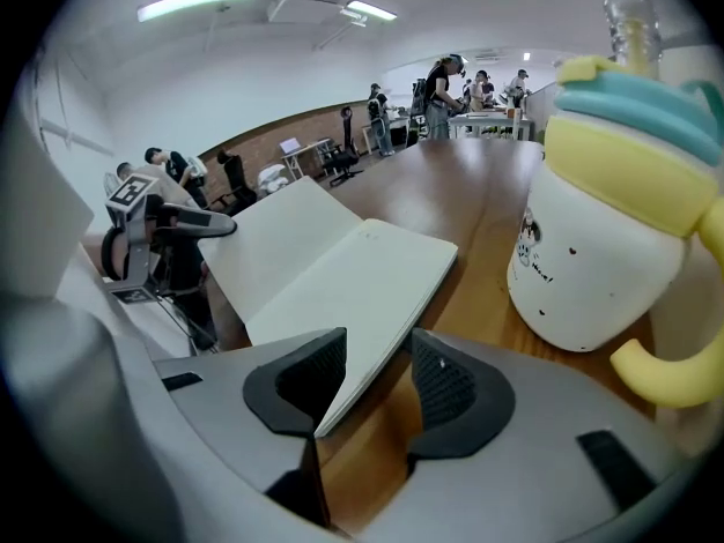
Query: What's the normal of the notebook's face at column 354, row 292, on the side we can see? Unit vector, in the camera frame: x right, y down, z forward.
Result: x=-0.30, y=-0.61, z=-0.73
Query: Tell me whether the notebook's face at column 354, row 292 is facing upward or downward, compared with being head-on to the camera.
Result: upward
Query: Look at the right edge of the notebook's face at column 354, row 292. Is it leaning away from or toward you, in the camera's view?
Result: toward me
